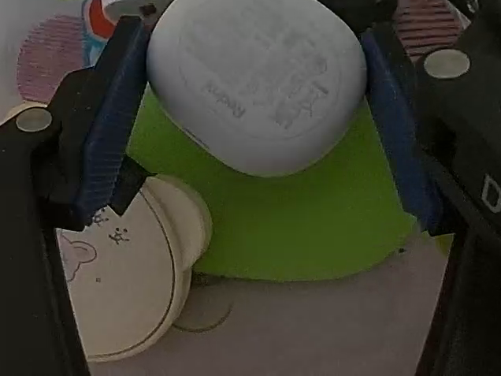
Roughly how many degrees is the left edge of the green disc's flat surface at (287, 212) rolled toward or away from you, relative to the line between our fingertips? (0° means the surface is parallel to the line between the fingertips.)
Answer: away from me by 1°
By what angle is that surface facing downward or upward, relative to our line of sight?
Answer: downward by 6°
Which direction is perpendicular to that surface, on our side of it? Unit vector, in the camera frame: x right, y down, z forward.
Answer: (-0.01, 0.06, -1.00)
